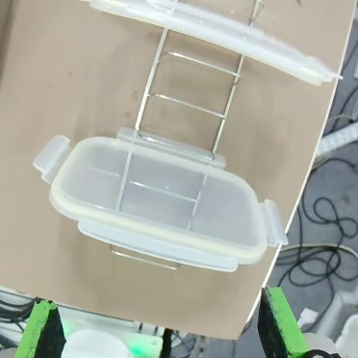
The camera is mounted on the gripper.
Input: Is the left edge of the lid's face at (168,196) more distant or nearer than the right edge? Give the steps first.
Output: Normal (right, down, forward): (0.30, -0.86, -0.42)
Result: Nearer
